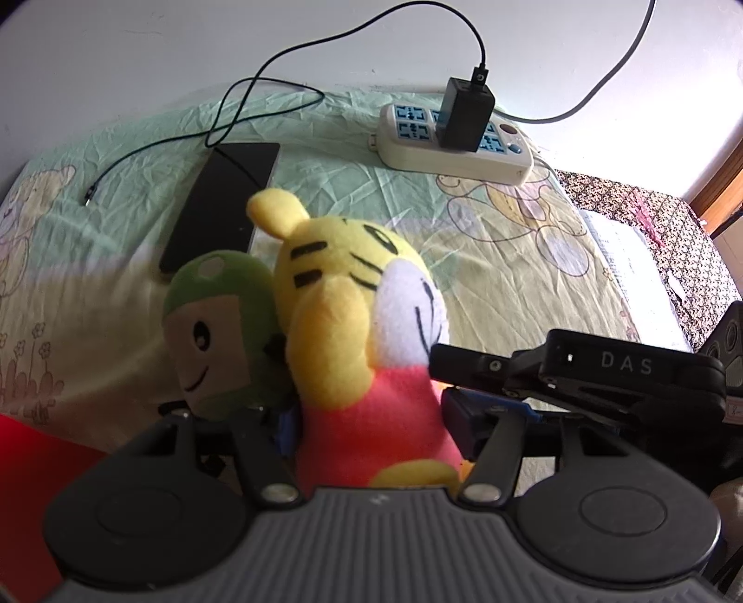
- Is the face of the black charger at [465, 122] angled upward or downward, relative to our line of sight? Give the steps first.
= Normal (right, down, forward): (-0.01, 0.87, -0.50)
Result: Down
